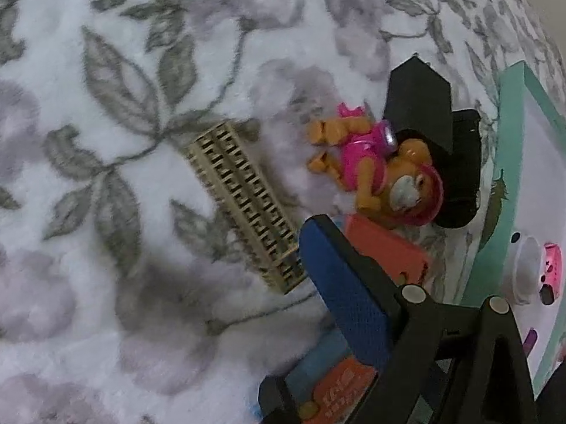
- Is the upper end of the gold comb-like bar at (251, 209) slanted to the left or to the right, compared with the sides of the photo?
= to the left
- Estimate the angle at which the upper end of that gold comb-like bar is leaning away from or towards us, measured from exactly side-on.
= towards us by 7 degrees
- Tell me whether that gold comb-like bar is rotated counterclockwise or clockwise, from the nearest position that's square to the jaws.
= counterclockwise
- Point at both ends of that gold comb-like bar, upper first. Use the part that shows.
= (205, 131) and (295, 287)
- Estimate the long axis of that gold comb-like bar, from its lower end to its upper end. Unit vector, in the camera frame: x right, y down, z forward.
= x=-0.50, y=-0.85, z=-0.17
